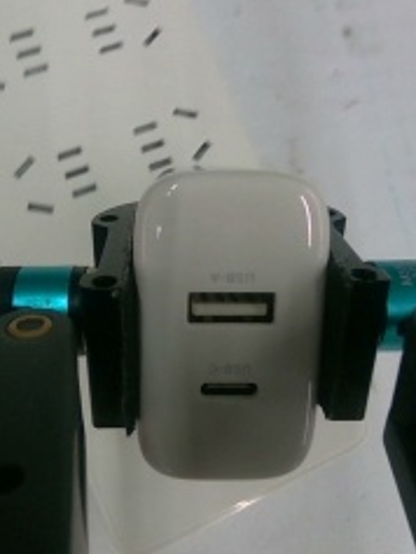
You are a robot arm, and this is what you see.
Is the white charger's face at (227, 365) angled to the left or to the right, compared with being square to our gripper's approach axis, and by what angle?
0 deg.
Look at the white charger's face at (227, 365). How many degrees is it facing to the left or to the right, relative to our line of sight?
7 deg right.
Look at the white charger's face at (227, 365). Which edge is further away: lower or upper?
Lower.
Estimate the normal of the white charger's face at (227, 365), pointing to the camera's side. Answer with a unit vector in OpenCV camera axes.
x=0.08, y=0.22, z=-0.97
